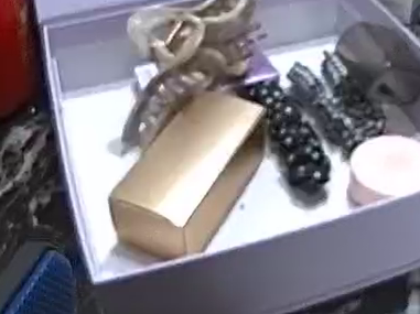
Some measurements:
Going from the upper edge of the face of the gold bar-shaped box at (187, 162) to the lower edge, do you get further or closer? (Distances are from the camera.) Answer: closer
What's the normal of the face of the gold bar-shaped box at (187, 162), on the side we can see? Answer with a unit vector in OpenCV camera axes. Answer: [-0.03, -0.73, -0.69]
